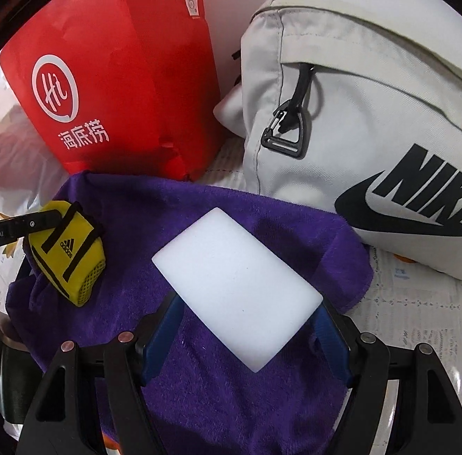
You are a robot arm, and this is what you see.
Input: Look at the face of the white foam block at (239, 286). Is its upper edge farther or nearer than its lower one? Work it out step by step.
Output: Normal (right, down, forward): (-0.04, -0.52, -0.85)
Result: Farther.
